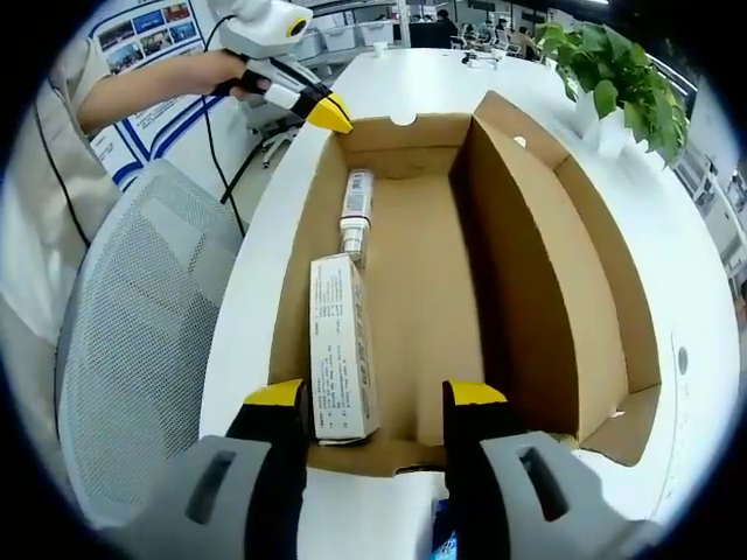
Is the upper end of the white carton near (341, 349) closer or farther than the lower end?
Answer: farther
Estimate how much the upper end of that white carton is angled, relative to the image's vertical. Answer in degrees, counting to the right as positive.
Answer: -4
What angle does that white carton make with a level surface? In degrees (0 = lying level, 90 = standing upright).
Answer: 1°
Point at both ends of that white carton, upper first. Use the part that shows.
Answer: (336, 254) and (349, 443)
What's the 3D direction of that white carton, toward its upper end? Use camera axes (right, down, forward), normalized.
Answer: [-0.10, -0.87, 0.48]
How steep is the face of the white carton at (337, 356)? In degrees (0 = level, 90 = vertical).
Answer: 5°
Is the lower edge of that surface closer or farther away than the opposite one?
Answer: closer
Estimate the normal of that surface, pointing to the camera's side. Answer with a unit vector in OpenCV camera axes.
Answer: [-0.06, -0.49, -0.87]
